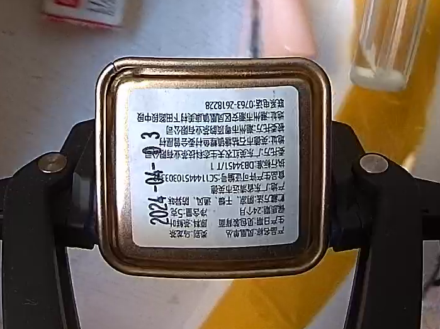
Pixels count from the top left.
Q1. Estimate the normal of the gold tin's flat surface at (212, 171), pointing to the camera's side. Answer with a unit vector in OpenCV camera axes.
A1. (0.07, 0.19, -0.98)

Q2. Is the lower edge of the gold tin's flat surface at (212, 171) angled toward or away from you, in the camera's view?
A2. away from me

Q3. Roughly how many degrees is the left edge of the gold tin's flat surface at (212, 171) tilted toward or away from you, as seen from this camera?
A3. toward me by 3°

